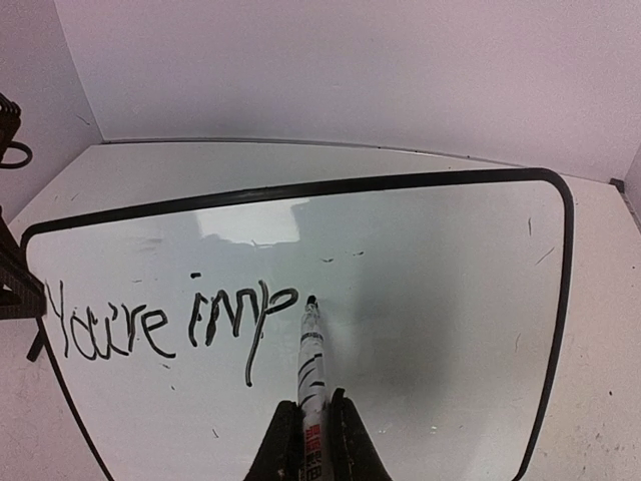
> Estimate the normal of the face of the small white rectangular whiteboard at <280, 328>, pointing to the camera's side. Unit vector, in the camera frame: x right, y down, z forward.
x=-0.03, y=0.19, z=-0.98
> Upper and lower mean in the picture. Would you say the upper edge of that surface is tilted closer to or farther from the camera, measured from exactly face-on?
closer
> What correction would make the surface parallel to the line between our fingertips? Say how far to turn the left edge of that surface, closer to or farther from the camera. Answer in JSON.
{"turn": "closer", "degrees": 3}
